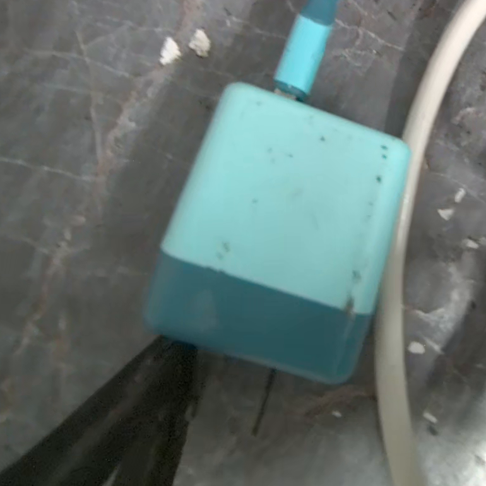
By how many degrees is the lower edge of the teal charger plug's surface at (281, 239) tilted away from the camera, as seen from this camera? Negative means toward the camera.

9

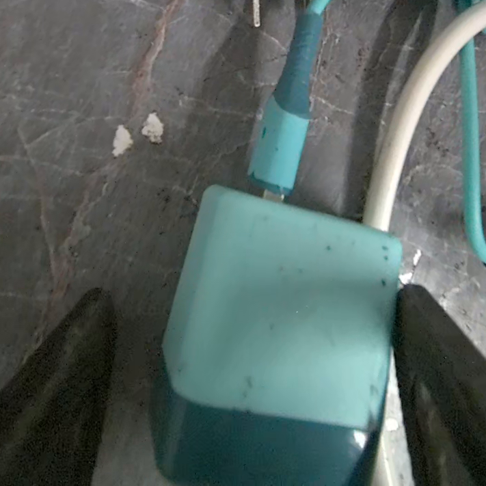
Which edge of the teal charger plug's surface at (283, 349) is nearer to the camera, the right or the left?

left

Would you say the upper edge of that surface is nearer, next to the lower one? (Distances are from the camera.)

yes

